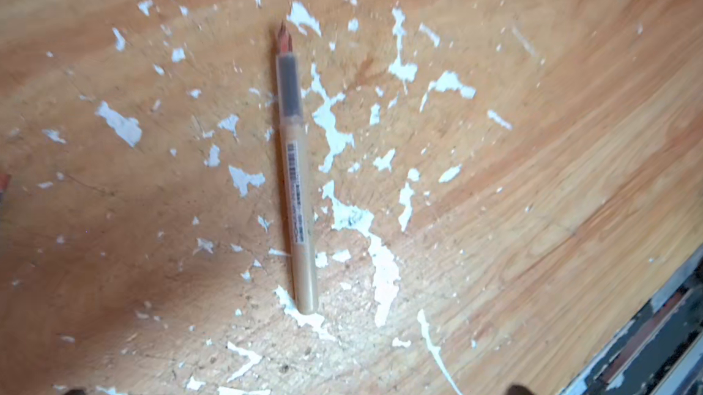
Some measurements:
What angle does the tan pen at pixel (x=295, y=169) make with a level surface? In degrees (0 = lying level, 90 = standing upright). 1°.
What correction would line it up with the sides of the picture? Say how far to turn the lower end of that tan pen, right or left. Turn it left by 5°.
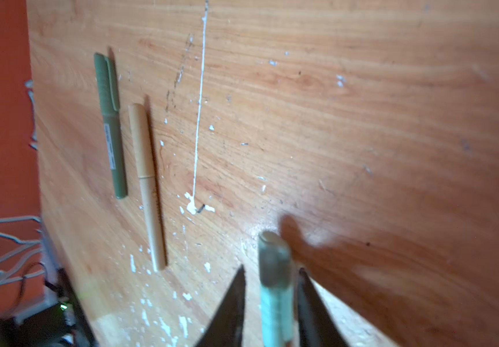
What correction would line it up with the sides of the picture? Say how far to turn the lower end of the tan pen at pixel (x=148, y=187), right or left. Turn it left by 8°.
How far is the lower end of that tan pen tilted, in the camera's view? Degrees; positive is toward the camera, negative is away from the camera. -7
